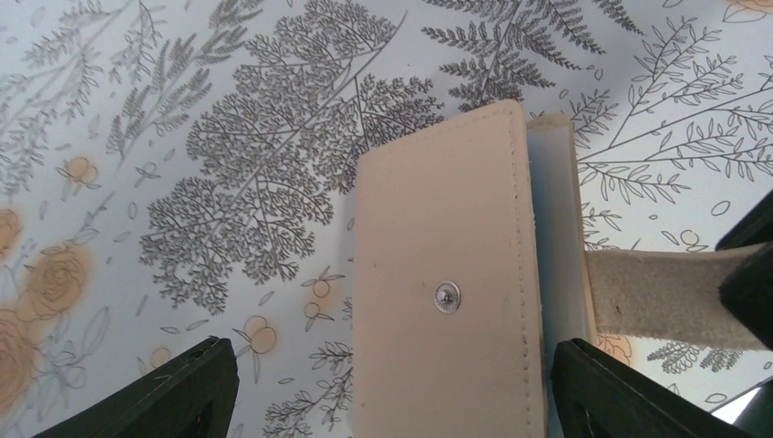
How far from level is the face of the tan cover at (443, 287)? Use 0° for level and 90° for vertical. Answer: 36°.
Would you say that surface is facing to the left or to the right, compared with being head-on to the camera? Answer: To the left.
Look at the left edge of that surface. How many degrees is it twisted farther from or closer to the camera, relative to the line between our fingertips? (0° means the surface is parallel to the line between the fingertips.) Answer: Farther from the camera by 42°.
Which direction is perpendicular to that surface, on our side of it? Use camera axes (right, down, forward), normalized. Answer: [-0.68, -0.15, -0.71]
